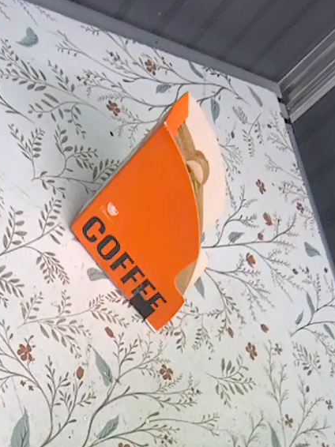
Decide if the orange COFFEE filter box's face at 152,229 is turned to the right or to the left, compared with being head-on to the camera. left
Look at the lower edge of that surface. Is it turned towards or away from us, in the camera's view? away
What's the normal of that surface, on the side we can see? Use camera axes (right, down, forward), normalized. [-0.32, 0.47, -0.82]
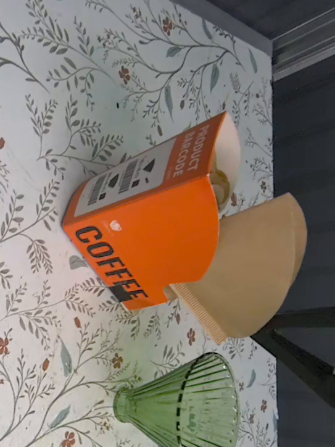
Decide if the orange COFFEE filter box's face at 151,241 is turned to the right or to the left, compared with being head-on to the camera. left
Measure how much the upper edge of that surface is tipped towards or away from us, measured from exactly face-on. towards by 47°
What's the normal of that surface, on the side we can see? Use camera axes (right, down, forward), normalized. [-0.24, 0.69, -0.68]
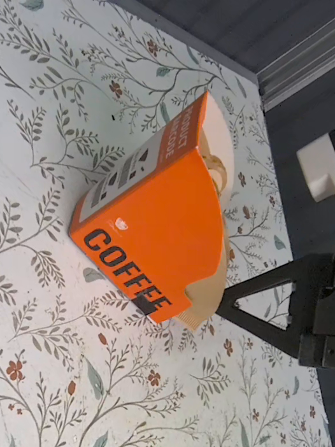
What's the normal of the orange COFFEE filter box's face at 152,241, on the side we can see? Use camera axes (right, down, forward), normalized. [-0.19, 0.64, -0.75]
